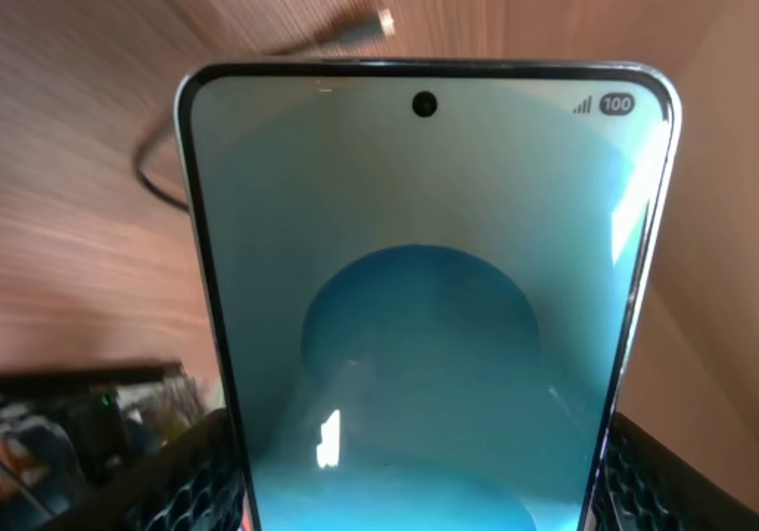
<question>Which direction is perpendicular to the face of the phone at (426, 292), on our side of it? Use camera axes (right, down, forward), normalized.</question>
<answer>x=-0.11, y=0.38, z=-0.92</answer>
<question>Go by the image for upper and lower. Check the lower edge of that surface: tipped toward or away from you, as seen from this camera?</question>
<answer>away</answer>
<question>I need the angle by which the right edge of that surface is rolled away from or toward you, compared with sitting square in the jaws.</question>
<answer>2 degrees toward</answer>
